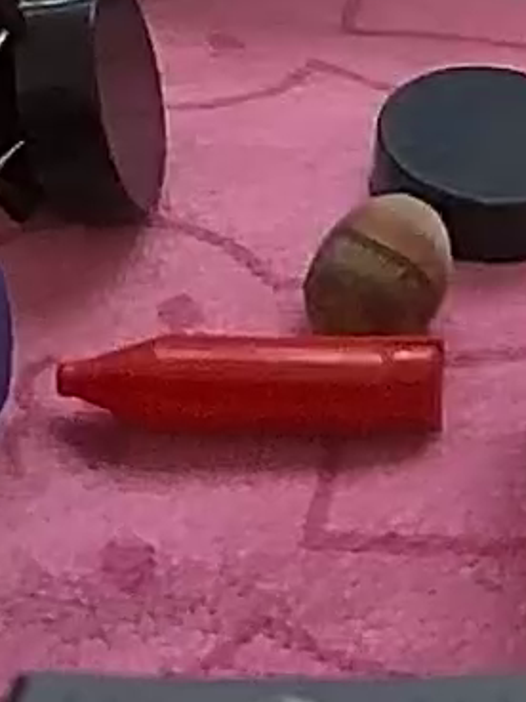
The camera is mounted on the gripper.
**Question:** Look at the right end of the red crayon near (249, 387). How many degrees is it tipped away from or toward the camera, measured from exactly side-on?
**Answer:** 2° away from the camera

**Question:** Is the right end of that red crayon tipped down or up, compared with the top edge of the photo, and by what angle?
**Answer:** 0°

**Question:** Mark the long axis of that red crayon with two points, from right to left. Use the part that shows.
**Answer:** (443, 385) and (55, 383)

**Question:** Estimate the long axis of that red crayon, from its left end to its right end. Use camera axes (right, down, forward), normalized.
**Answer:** [1.00, 0.00, 0.04]

